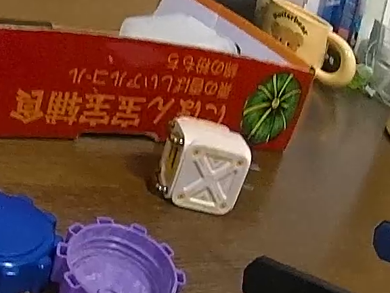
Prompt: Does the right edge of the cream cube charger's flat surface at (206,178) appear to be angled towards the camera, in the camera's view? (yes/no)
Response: No.

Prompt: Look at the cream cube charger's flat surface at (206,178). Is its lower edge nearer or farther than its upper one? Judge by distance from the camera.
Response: Farther.

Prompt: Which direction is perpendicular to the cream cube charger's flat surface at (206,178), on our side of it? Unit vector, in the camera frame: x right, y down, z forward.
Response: (0.27, 0.45, -0.85)

